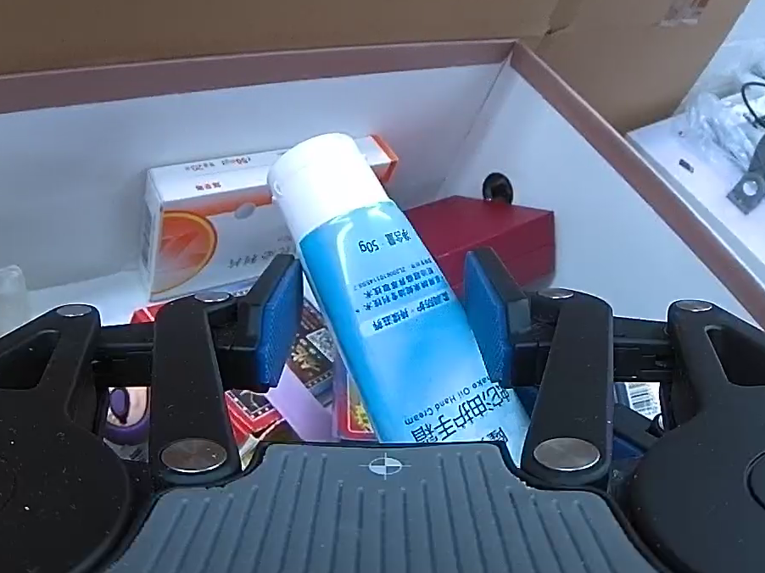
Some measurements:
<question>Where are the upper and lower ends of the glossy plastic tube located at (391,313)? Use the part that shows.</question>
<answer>(301,143) and (485,478)</answer>
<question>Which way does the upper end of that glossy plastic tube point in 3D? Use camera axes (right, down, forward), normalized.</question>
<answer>(-0.47, -0.88, 0.11)</answer>
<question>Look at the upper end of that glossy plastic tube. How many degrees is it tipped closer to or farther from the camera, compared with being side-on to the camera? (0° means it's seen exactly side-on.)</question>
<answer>4° farther from the camera</answer>
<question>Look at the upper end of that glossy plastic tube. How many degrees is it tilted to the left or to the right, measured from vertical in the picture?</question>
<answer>29° to the left</answer>
